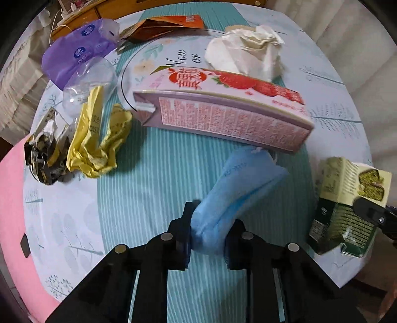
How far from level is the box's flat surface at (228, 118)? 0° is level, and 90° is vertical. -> 73°.
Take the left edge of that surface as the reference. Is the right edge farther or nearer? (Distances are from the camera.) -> Nearer.
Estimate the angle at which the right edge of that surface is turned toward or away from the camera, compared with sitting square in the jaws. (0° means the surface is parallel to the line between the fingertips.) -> Toward the camera by 13°.
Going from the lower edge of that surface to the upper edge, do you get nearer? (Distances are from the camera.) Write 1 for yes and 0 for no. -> 1
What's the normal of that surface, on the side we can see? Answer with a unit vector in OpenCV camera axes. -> (-0.24, 0.84, -0.49)
